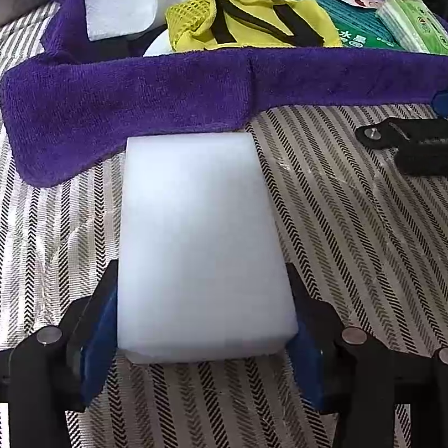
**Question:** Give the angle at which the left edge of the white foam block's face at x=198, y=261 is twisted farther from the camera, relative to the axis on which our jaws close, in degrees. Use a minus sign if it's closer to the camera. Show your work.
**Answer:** Normal (right, down, forward): [0.11, -0.52, -0.85]
Line between the fingertips: [1.00, 0.00, 0.08]
Result: -2

